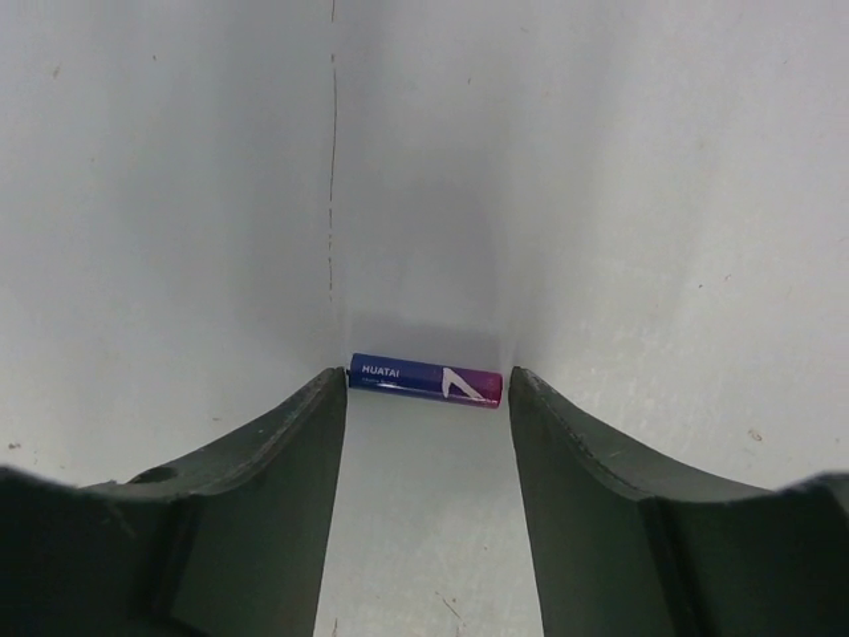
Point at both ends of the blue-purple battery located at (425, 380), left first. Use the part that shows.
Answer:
(349, 369) and (502, 391)
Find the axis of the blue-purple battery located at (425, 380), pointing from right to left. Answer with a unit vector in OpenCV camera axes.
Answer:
x=-0.99, y=-0.14, z=0.05
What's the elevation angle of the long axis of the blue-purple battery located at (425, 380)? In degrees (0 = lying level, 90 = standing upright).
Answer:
2°
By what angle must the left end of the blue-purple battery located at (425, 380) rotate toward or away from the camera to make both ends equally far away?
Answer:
Turn it toward the camera by 2°
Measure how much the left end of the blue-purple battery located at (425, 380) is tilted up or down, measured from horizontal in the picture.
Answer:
Up by 8°
